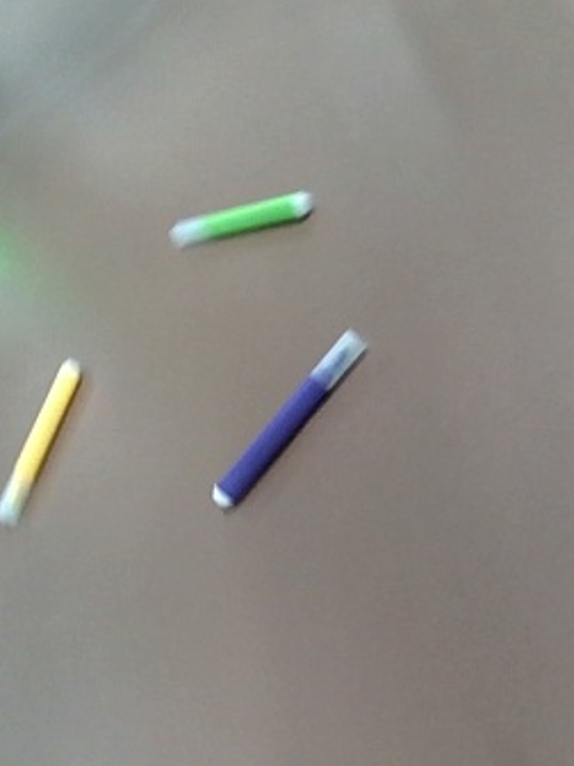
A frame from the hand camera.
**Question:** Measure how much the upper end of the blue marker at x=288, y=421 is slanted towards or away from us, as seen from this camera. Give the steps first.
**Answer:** Ends: upper x=358, y=336; lower x=219, y=506
Axis, lower to upper (right, down, forward): [0.64, -0.77, 0.00]
Result: Towards by 2°

